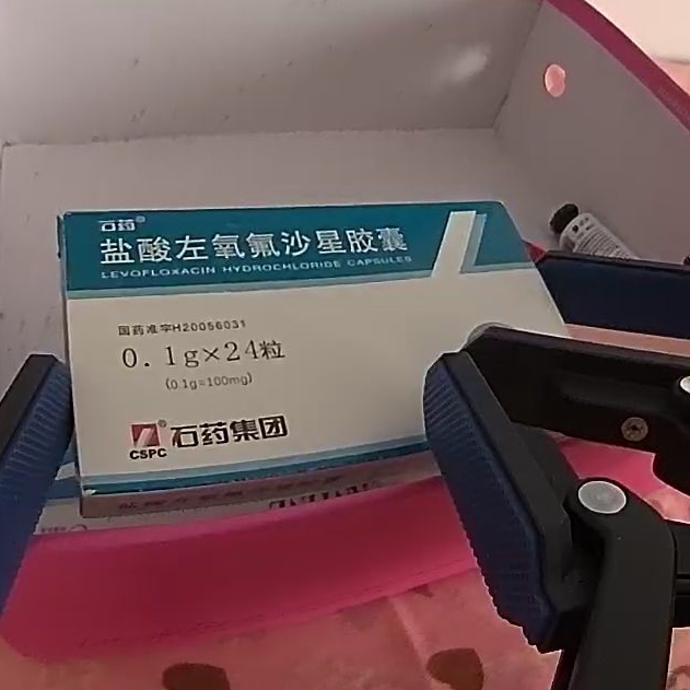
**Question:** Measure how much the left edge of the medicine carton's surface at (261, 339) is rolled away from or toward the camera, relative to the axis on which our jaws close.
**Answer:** 13 degrees toward

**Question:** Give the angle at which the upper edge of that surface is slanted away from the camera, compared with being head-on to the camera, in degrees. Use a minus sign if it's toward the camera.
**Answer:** 29

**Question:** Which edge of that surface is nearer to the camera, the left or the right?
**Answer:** Left

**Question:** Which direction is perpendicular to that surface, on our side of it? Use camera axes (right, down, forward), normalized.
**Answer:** x=0.34, y=-0.47, z=-0.81

